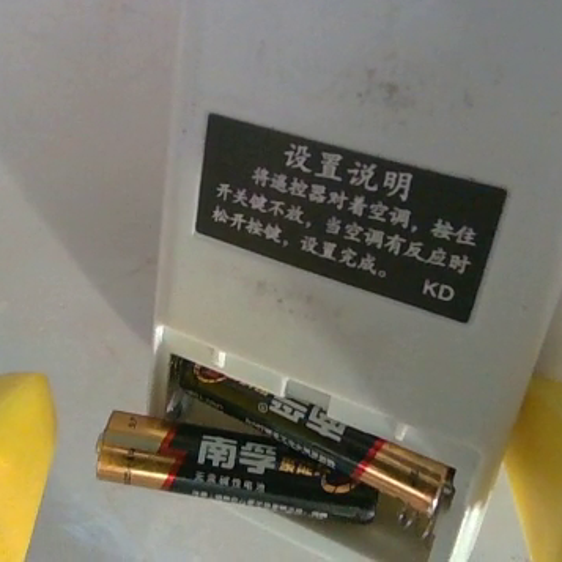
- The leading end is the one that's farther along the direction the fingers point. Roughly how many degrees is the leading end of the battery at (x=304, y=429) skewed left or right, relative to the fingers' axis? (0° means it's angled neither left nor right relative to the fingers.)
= Left by 64°.
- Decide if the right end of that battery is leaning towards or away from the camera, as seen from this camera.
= Towards the camera.
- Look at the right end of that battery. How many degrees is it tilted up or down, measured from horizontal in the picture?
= Down by 25°.
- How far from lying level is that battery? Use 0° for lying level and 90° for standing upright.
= 2°.
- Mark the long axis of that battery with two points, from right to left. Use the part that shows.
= (x=451, y=498) and (x=170, y=366)
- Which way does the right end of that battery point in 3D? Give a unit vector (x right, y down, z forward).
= (0.89, 0.34, -0.29)
